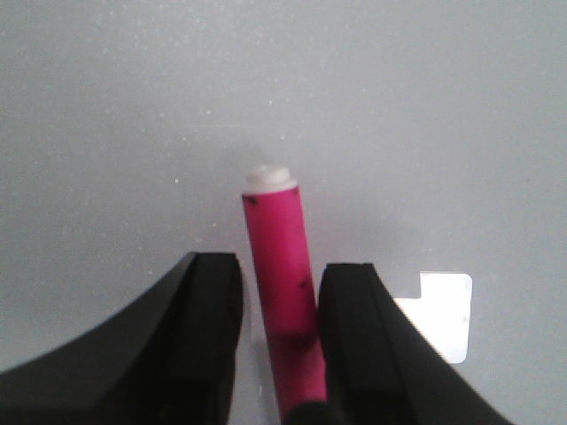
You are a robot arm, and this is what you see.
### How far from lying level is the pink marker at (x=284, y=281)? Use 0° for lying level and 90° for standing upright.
3°.

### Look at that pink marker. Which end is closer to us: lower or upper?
The upper end.

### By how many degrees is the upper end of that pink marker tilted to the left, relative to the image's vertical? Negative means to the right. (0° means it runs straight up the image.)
9

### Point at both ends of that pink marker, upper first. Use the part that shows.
(x=265, y=165) and (x=306, y=414)

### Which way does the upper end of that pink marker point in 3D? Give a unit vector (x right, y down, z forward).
[-0.15, -0.97, -0.21]

